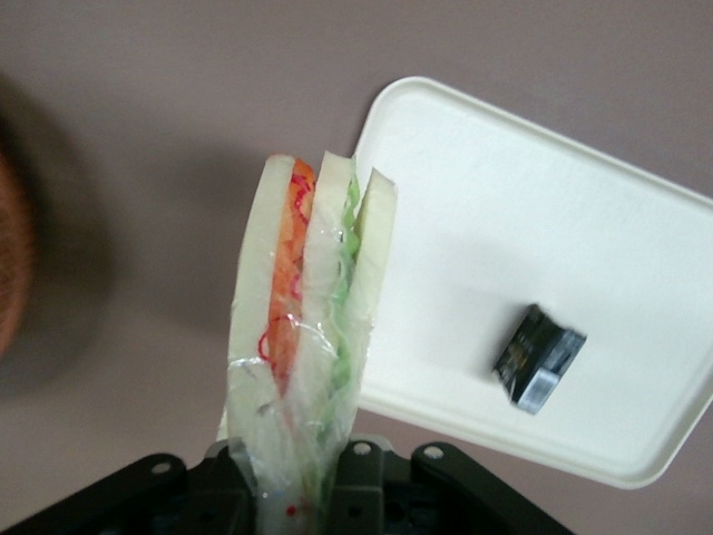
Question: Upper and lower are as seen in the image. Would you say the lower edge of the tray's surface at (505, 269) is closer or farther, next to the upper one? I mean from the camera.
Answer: farther

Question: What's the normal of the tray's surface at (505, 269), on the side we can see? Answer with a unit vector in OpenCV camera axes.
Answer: [0.03, 0.25, -0.97]

